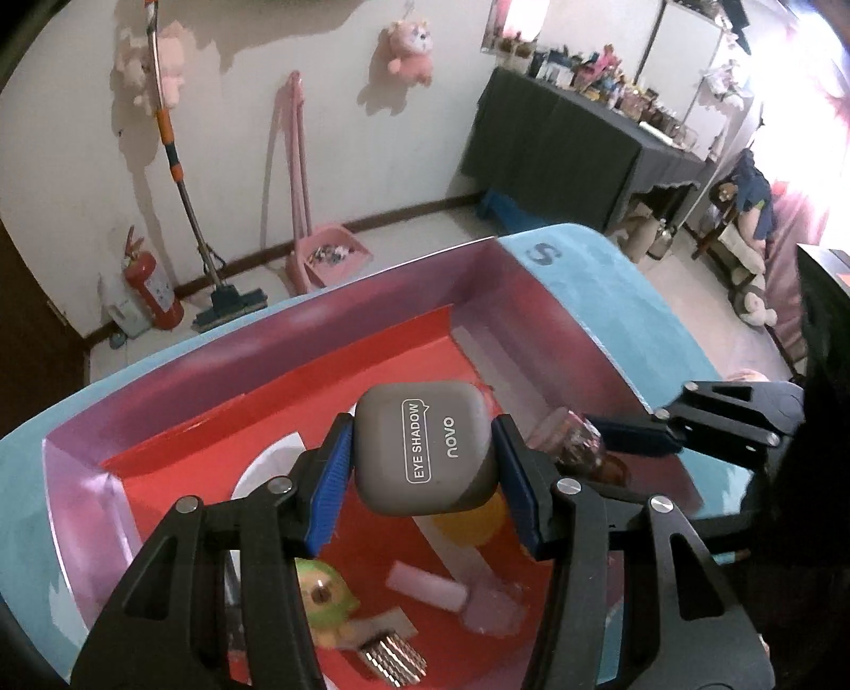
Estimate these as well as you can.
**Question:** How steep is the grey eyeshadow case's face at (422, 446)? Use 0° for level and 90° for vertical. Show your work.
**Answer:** Normal (right, down, forward): x=0.05, y=-0.60, z=-0.80
Up: x=0.16, y=-0.53, z=-0.83
Result: 8°.

